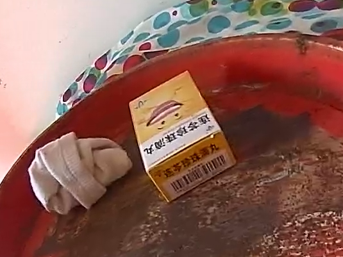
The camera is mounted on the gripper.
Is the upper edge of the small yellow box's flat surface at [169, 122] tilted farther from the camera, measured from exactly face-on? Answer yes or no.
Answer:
Yes
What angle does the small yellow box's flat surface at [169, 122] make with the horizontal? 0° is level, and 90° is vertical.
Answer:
1°
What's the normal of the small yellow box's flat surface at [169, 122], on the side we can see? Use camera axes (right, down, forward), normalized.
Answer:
[-0.42, -0.72, -0.55]
